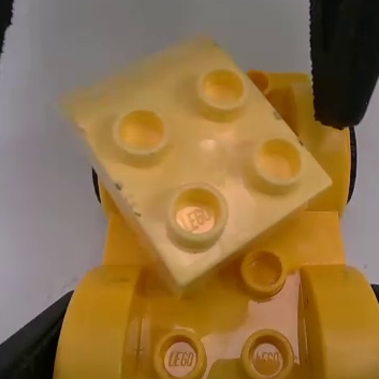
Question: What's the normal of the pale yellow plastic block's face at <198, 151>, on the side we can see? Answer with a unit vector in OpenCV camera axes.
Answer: [-0.03, -0.35, -0.94]

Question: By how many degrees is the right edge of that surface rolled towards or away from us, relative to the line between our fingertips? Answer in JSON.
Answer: {"direction": "away", "degrees": 3}

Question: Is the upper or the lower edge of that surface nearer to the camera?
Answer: lower

